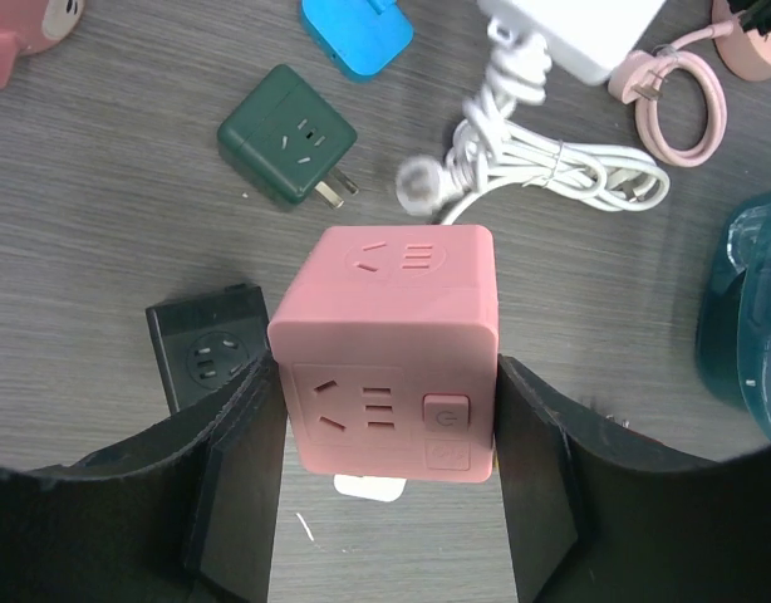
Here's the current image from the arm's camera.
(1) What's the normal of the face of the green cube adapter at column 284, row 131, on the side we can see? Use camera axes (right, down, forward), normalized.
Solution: [0.30, 0.06, -0.95]
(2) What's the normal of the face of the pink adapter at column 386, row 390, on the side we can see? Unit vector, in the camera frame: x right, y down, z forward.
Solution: [-0.17, 0.47, -0.87]
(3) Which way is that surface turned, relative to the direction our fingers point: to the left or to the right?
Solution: left
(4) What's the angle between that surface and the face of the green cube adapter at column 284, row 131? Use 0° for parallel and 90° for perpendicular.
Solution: 36 degrees
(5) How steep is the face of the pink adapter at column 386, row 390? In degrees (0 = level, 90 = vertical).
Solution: 36 degrees
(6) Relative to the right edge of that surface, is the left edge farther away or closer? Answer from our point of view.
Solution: farther away
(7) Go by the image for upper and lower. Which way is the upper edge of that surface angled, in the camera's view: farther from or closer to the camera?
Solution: closer
